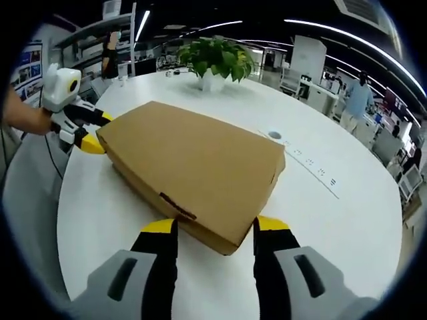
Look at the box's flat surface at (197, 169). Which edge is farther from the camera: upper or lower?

upper

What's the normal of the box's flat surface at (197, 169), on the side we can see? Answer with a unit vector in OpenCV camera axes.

[0.04, -0.72, -0.69]

